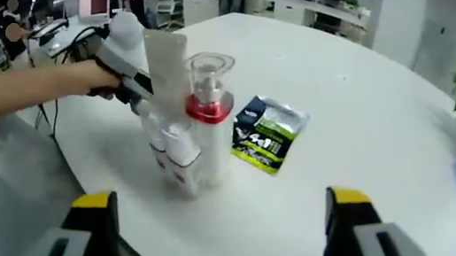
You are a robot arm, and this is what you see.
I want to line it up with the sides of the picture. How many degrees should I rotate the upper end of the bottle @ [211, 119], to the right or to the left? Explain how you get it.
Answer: Ends: upper [205, 53]; lower [219, 185]
Result: Turn it right by 6°.
